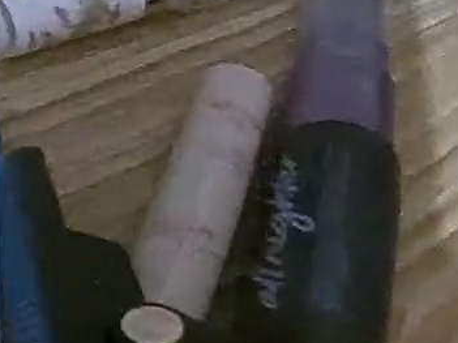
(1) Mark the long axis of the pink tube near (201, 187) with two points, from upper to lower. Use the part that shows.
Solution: (238, 63) and (159, 309)
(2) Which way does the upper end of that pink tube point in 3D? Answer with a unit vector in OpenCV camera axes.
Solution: [0.23, -0.81, 0.54]
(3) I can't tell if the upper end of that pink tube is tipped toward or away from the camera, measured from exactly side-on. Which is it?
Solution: away
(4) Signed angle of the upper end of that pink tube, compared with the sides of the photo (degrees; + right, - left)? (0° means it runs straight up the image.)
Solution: 18
